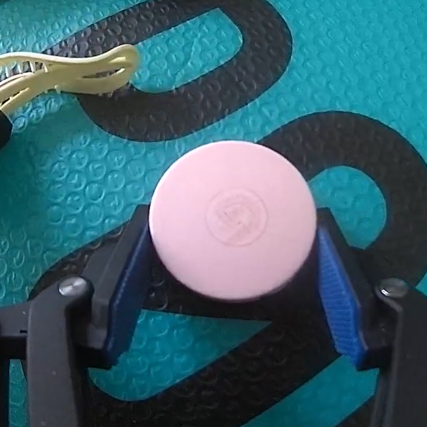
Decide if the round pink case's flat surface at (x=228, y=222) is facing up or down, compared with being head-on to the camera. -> Up
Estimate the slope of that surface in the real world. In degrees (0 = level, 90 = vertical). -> 2 deg
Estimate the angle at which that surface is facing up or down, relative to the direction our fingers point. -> 44 deg up
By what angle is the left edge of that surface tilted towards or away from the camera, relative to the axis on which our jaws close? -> 1 deg away
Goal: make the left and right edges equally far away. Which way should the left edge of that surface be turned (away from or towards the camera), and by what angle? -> Turn it 1 deg towards the camera
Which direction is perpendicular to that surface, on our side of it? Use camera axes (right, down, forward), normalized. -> (-0.06, -0.25, -0.97)
